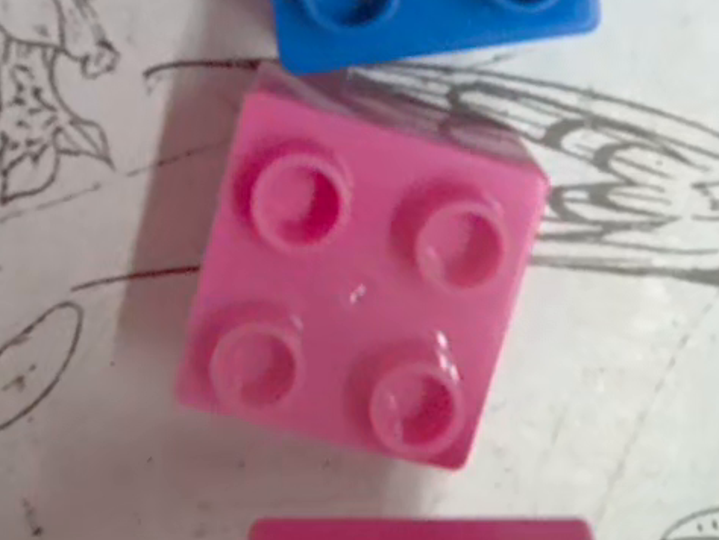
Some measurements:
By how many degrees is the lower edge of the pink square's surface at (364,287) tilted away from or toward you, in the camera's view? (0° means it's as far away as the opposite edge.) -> 19° away from me
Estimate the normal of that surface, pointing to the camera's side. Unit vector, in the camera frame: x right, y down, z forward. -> [-0.03, 0.31, -0.95]
